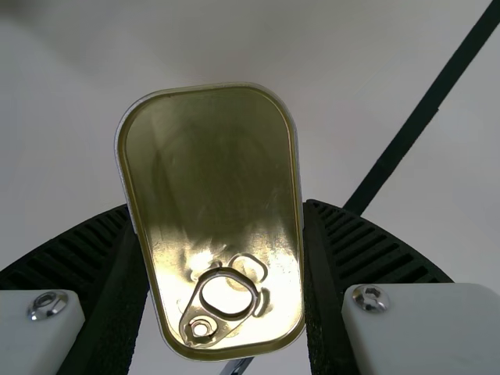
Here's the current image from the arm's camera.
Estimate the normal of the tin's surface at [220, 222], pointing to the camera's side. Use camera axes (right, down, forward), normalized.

x=0.09, y=0.13, z=-0.99

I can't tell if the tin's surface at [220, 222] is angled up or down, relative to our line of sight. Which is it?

Down

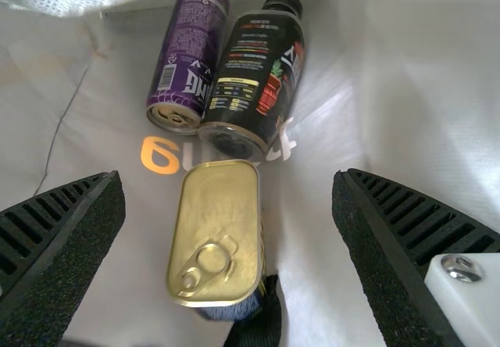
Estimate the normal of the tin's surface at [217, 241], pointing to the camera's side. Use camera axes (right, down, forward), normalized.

x=-0.10, y=-0.40, z=-0.91

